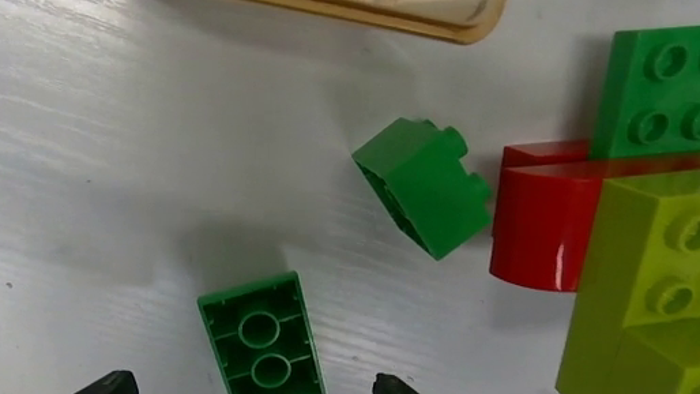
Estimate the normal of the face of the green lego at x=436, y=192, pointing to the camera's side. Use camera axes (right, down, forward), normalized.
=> [0.27, 0.22, -0.94]
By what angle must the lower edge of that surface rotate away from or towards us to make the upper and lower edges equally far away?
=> turn it 14° towards us
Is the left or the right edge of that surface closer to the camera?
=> left
